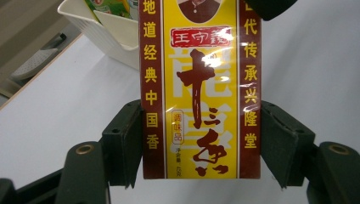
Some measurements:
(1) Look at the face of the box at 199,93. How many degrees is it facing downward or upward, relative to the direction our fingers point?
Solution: Upward by 13°
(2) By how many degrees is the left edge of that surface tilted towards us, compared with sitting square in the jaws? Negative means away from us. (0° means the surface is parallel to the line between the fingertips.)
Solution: -2
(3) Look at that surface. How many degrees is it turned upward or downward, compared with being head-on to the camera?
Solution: Downward by 2°
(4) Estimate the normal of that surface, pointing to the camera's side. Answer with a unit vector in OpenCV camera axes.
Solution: (-0.04, 0.08, -1.00)
